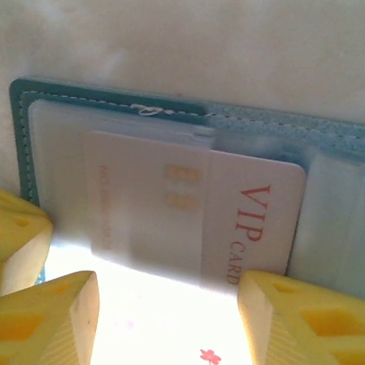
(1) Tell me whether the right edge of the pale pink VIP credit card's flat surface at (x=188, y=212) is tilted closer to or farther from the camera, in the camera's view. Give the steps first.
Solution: Normal (right, down, forward): [-0.31, 0.40, -0.86]
Result: closer
